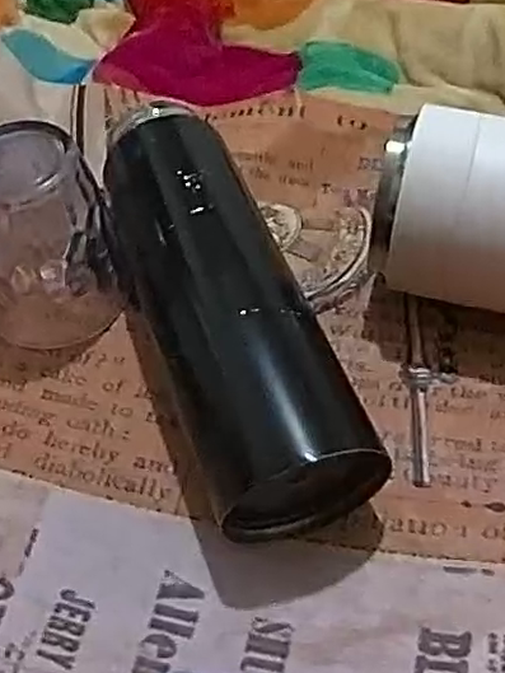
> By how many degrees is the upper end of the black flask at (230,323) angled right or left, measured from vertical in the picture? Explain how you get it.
Ends: upper (151,110); lower (312,531)
Result: 21° left
